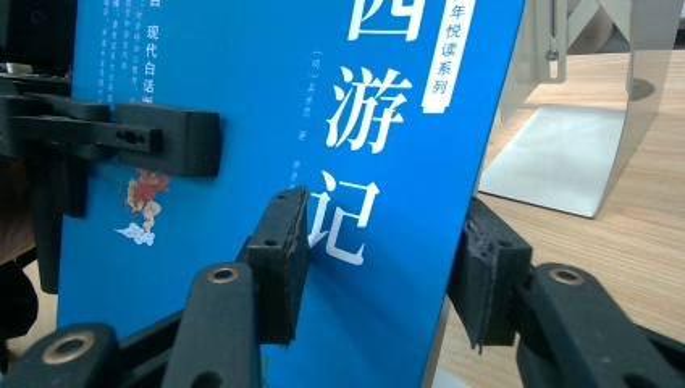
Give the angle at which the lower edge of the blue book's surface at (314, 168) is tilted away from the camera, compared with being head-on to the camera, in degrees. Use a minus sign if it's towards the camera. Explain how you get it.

Normal (right, down, forward): [-0.41, 0.06, -0.91]
Result: 0

